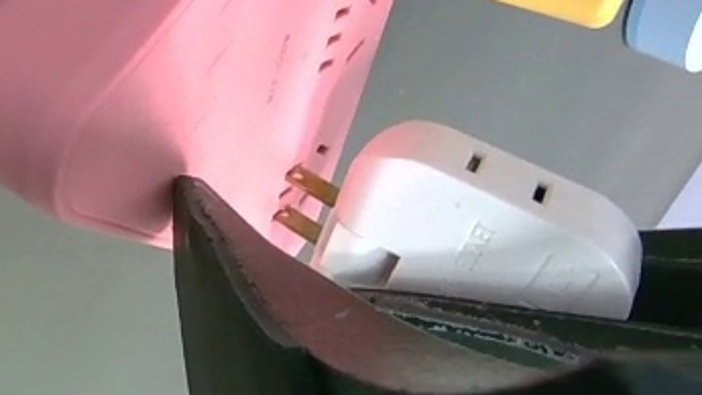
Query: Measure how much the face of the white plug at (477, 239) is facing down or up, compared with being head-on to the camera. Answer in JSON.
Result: {"direction": "down", "degrees": 33}
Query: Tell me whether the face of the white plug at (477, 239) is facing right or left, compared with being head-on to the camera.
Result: Left.
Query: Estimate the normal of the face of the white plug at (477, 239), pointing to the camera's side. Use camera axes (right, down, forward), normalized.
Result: (-0.23, 0.51, -0.83)
